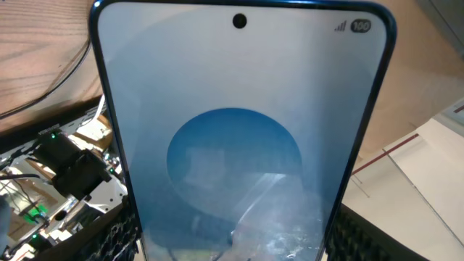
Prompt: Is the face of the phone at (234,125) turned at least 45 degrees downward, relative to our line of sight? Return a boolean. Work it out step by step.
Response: Normal (right, down, forward): x=-0.05, y=0.43, z=-0.90
Result: false

